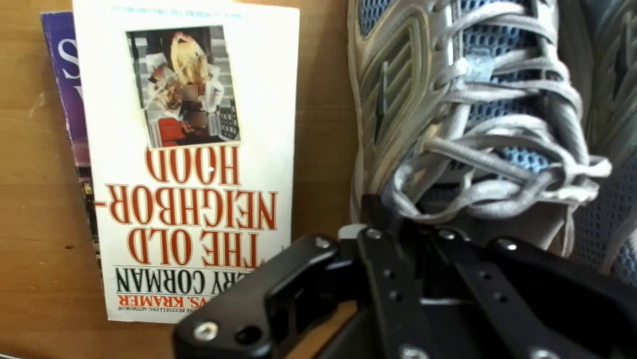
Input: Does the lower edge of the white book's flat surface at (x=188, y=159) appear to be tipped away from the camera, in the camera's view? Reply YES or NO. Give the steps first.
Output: Normal (right, down, forward): [0.03, 0.27, -0.96]
Result: YES
